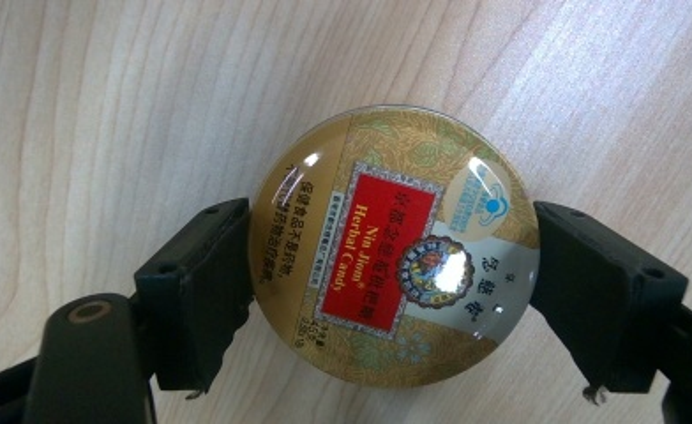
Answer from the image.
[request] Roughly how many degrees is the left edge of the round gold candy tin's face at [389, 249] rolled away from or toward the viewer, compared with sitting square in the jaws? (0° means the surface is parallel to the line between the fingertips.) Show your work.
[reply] Normal (right, down, forward): x=-0.10, y=0.20, z=-0.98
Line between the fingertips: x=1.00, y=0.00, z=-0.02
Result: 5 deg away from the viewer.
